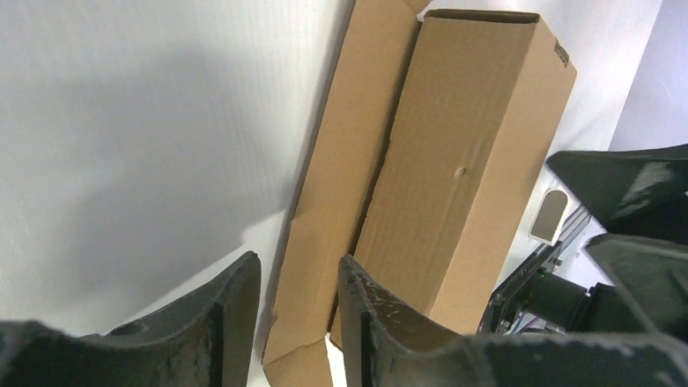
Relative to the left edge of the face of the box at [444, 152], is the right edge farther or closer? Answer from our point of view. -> Closer
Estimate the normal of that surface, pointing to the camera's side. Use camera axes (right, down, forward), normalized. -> [-0.57, -0.01, -0.82]
